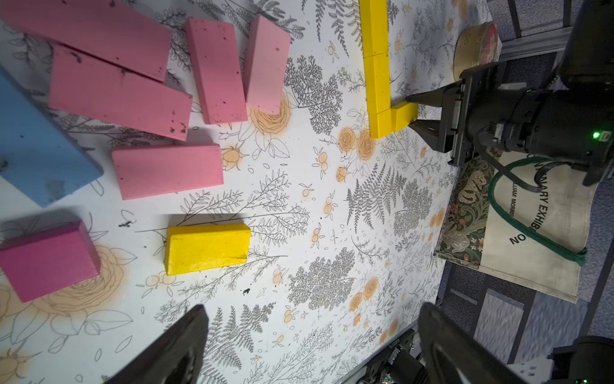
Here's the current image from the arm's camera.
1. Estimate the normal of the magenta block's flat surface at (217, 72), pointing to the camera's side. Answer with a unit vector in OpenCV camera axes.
[0.60, 0.23, -0.77]
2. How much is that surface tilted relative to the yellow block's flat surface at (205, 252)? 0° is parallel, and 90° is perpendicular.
2 degrees.
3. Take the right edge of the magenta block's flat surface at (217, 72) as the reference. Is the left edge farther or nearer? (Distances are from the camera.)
Nearer.
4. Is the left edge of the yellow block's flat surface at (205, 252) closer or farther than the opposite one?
Closer.
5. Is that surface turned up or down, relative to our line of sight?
Down.
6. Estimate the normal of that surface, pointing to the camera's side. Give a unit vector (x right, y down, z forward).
[0.62, 0.23, -0.74]
